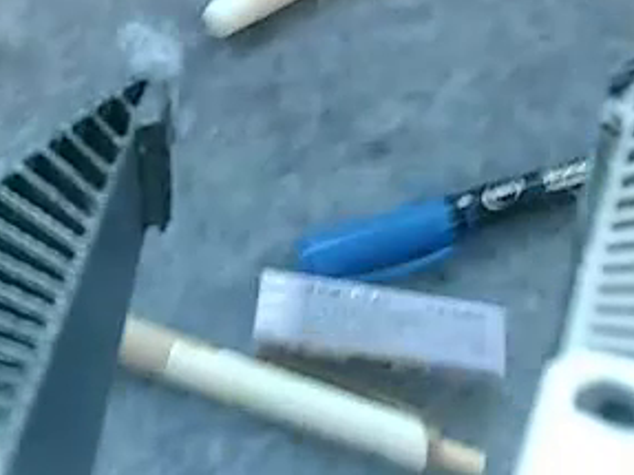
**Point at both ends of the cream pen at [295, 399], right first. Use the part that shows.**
[482, 461] and [121, 342]

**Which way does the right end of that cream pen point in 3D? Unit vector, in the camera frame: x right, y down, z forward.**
[0.97, 0.26, -0.03]

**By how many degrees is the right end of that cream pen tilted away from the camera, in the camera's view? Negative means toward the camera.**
-1

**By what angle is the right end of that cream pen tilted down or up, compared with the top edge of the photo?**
18 degrees down

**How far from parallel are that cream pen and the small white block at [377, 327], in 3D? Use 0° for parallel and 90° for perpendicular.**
9 degrees

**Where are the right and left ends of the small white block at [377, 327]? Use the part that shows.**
[506, 346] and [254, 308]

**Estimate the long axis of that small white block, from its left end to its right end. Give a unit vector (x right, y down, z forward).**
[0.99, 0.11, -0.02]

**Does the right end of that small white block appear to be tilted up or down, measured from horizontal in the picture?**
down

